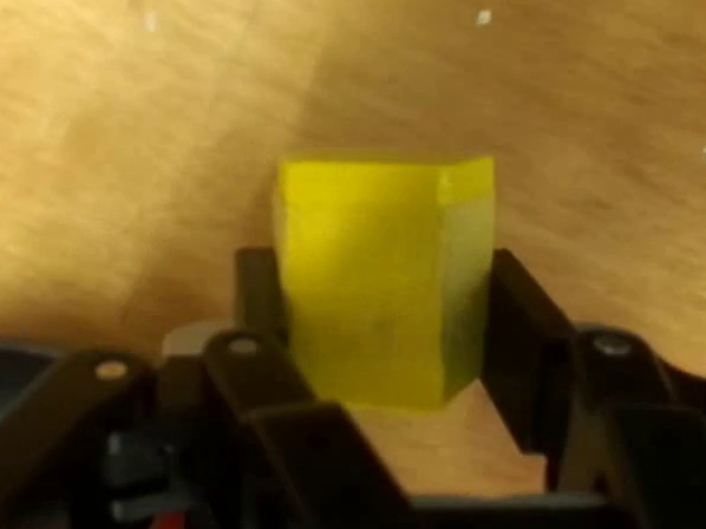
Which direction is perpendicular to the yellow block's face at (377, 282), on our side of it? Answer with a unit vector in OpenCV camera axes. (-0.14, 0.17, -0.98)
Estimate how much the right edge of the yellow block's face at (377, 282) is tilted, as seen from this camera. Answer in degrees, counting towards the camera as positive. 6
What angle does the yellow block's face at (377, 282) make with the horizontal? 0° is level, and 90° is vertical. 17°
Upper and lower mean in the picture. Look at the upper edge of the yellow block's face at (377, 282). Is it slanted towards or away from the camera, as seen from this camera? towards the camera
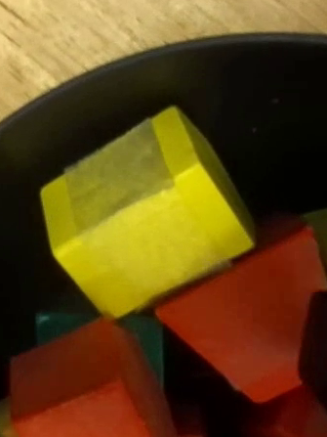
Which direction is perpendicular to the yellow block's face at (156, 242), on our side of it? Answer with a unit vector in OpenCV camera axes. (0.09, 0.53, -0.84)
